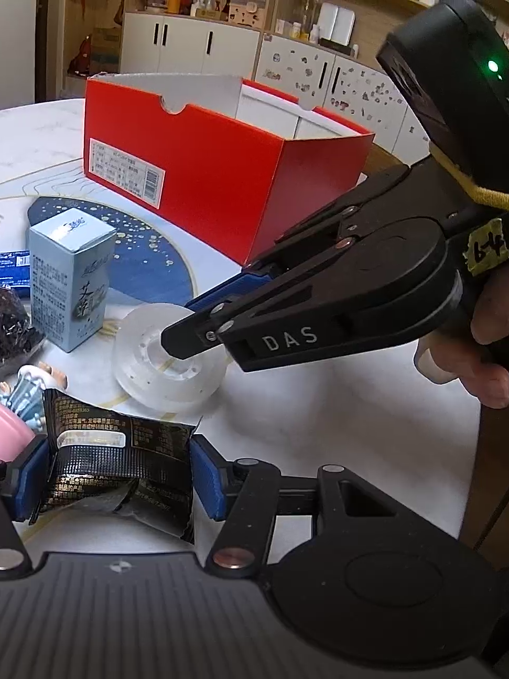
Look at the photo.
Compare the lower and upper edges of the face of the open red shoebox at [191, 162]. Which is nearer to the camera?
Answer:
upper
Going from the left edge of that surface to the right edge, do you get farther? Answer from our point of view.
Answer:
no
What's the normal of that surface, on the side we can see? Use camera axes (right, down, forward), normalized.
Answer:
(-0.53, 0.45, -0.72)
